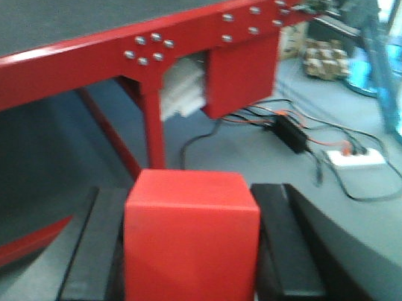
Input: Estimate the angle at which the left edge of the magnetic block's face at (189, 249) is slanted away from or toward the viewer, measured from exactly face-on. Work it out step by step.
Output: Normal (right, down, forward): (0.08, 0.26, -0.96)
Result: toward by 3°
